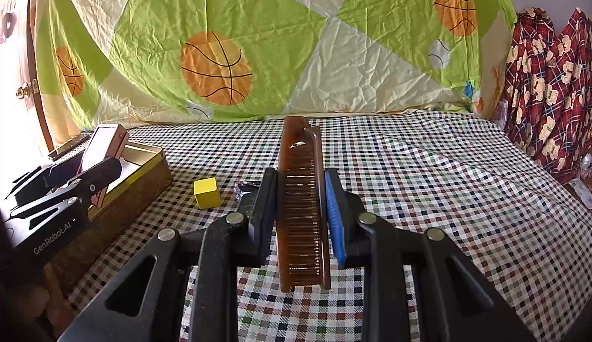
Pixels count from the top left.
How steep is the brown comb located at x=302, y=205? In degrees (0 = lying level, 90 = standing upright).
31°
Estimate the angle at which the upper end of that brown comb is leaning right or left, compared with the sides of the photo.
1° left
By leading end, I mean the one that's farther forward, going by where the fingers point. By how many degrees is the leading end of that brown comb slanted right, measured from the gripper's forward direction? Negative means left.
-1
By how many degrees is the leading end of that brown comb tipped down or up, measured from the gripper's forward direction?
37° up
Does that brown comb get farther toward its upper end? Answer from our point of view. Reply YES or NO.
YES
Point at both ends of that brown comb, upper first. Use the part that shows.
x=300, y=116 and x=304, y=292
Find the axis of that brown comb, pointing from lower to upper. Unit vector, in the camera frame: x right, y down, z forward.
x=-0.01, y=-0.91, z=0.42
